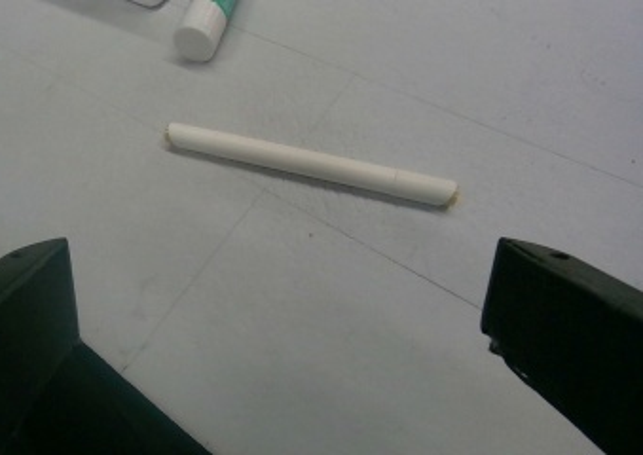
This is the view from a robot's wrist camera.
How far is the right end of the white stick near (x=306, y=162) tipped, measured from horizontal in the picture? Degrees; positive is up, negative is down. -12
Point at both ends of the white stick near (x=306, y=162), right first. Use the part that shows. (x=456, y=195) and (x=166, y=132)
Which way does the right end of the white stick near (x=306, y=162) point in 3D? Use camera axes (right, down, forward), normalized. (0.97, 0.25, -0.06)
